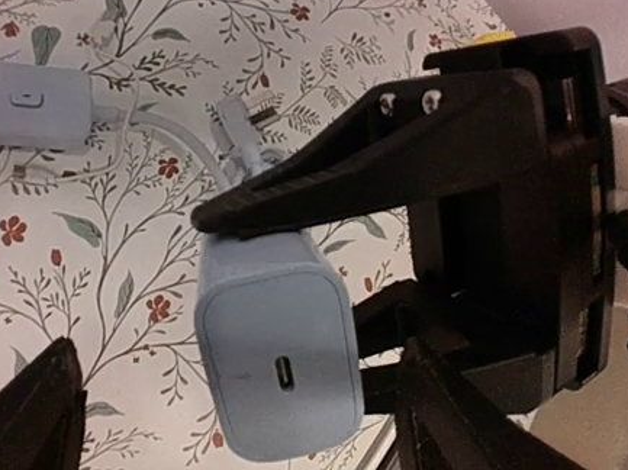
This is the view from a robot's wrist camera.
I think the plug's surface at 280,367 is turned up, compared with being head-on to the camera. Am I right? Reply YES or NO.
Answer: NO
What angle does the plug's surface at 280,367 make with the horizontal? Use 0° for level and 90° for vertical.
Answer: 31 deg
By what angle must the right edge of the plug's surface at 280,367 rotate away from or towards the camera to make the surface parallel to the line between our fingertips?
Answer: turn it towards the camera by 4 deg
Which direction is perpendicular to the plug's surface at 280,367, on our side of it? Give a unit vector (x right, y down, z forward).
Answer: [0.21, 0.25, -0.95]
